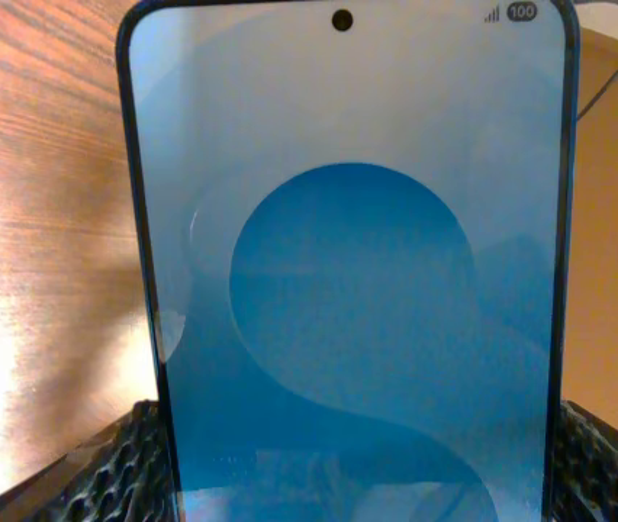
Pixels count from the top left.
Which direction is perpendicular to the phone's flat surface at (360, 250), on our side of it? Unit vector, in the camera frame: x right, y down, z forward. (-0.14, 0.20, -0.97)
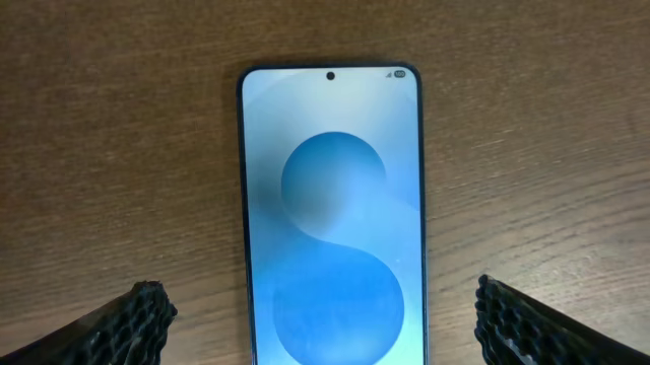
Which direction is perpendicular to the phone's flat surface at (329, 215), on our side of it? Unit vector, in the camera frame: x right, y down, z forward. (0.07, 0.06, -1.00)
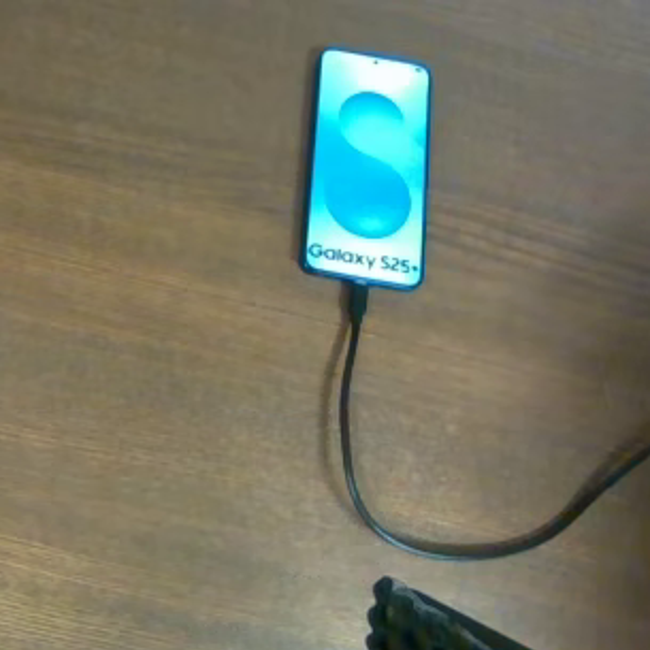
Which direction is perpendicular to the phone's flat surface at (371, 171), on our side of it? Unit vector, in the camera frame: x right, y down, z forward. (0.41, -0.30, -0.86)
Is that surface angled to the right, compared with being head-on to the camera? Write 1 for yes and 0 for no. 1
